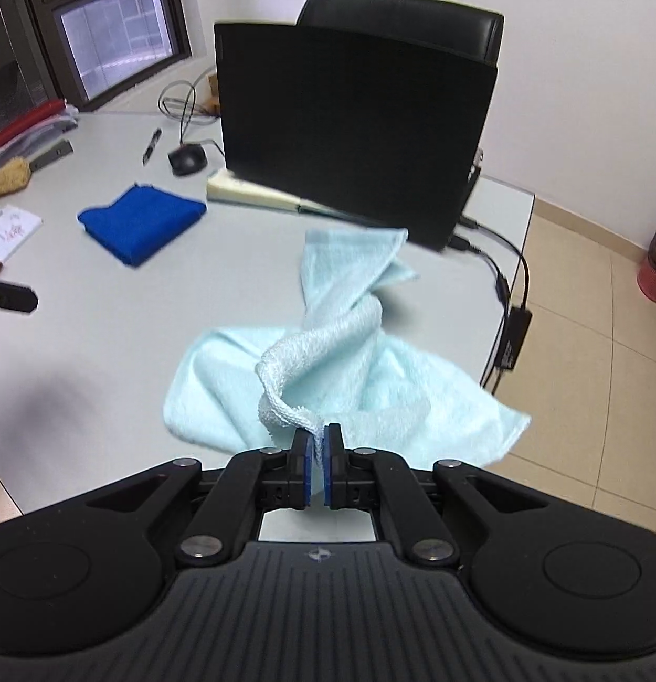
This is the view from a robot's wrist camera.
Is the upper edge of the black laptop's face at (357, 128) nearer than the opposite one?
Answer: Yes
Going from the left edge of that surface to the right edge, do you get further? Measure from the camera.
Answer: No
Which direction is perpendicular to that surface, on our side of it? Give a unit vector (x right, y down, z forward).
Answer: [-0.48, 0.71, -0.51]
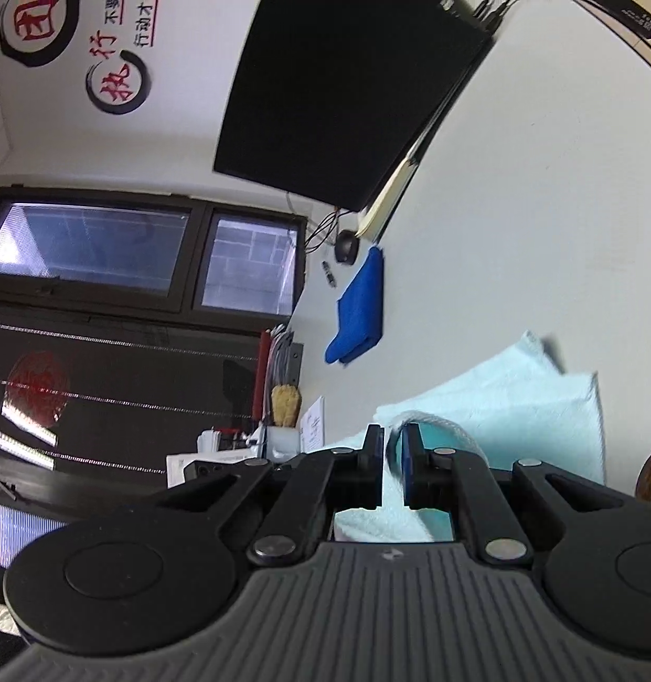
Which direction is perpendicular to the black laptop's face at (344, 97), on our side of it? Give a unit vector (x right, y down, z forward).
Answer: [-0.05, 0.90, -0.43]
